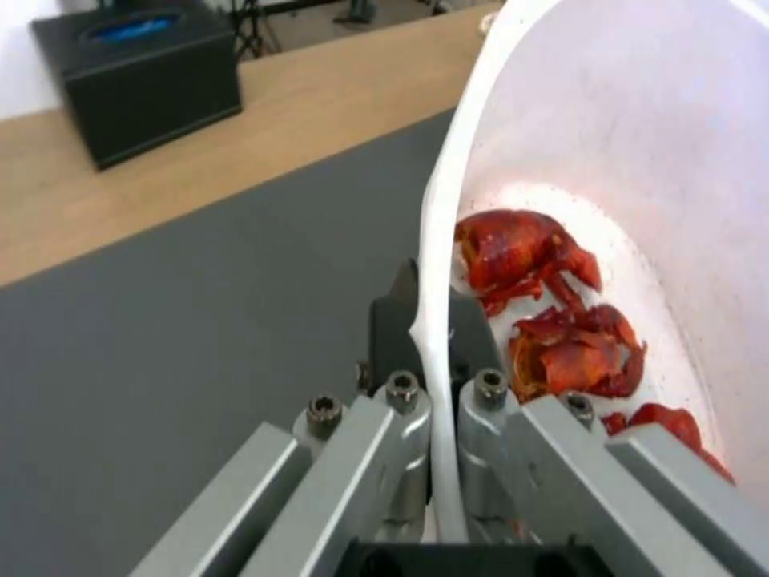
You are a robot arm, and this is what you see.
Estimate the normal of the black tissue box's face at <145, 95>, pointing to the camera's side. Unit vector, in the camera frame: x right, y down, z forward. (0.67, 0.57, -0.48)
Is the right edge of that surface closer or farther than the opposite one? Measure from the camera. Farther
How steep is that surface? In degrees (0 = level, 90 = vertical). 88°
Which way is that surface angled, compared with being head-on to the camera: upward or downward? Down
